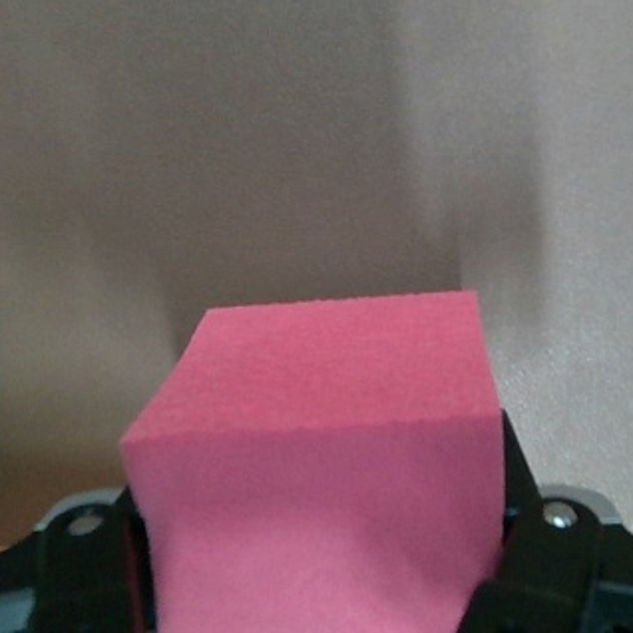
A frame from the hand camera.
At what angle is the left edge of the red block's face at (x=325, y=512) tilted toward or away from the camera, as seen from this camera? Away from the camera by 4°.
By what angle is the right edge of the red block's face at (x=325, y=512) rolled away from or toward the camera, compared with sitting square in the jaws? 0°.
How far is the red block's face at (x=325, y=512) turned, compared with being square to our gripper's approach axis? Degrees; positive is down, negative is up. 1
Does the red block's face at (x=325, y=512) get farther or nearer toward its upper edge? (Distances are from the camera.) Nearer.
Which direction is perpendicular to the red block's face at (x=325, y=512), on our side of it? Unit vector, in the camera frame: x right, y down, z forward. [-0.08, 0.32, -0.94]
